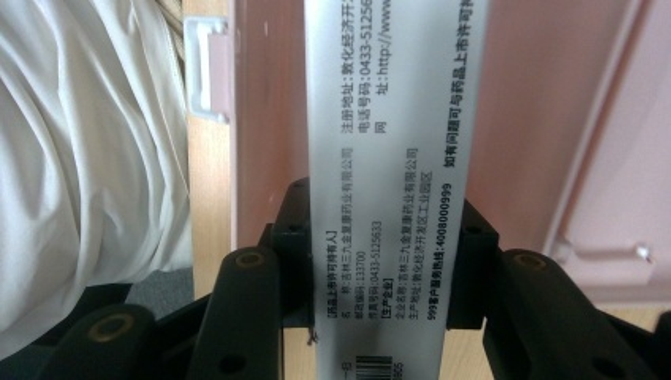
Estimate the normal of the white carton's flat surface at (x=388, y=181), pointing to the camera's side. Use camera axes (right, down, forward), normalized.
[-0.03, 0.36, -0.93]
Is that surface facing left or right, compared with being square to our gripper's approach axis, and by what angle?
2° left.
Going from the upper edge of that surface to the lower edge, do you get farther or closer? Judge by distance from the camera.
Farther.
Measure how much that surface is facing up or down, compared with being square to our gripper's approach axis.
3° down.
